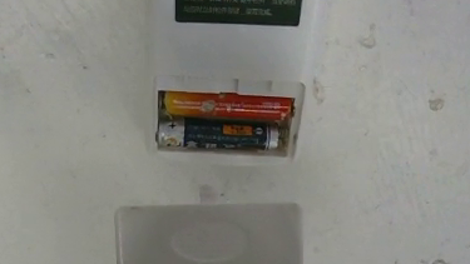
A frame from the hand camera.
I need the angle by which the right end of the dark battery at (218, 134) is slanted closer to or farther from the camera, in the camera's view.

Farther by 4°.

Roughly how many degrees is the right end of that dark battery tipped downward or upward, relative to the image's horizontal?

Down by 2°.

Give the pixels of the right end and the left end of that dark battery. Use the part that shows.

(279, 136) and (157, 132)

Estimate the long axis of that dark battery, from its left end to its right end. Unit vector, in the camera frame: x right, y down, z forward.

(0.99, 0.03, 0.10)

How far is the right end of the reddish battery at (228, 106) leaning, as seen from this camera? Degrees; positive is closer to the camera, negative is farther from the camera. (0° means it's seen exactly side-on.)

-5

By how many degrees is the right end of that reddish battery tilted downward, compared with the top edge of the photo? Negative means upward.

4

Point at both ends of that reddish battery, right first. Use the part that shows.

(292, 110) and (164, 102)

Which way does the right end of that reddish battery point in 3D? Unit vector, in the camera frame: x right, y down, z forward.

(0.99, 0.06, 0.10)

